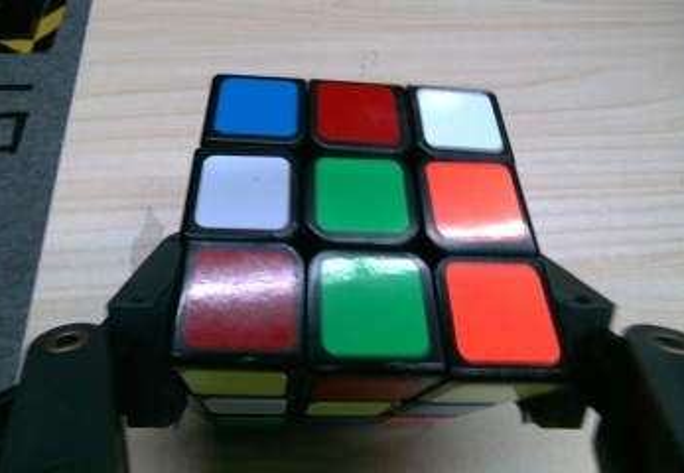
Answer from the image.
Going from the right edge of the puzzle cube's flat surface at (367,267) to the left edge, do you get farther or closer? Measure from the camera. Closer.
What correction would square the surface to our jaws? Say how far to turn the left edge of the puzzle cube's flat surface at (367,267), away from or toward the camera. Turn it away from the camera by 3°.
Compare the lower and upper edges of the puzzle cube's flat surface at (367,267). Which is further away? Upper.
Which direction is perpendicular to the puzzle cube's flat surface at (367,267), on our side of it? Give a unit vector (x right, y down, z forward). (0.13, -0.50, -0.86)
